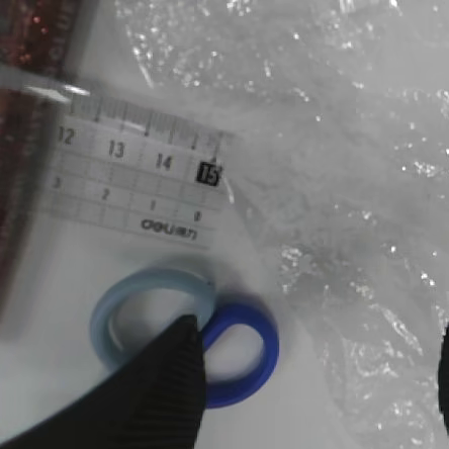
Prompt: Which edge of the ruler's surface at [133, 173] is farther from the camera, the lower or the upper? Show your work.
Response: Normal (right, down, forward): [-0.05, 0.34, -0.94]
Result: Lower

